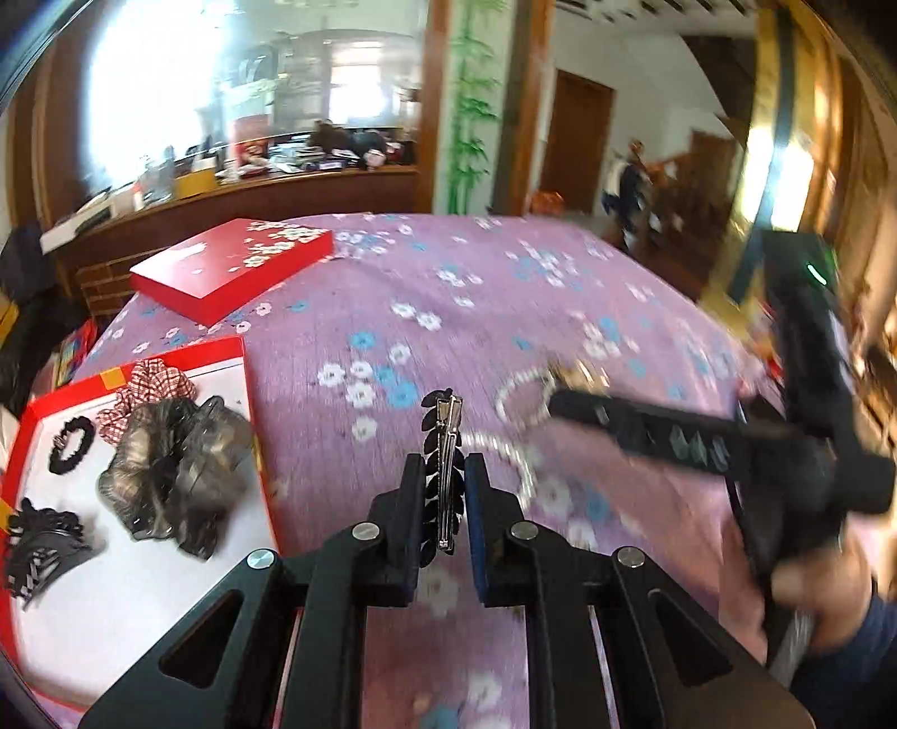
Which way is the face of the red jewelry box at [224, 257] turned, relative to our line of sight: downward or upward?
up

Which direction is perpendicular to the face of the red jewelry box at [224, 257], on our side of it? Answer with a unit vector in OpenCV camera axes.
(0.14, -0.77, -0.63)

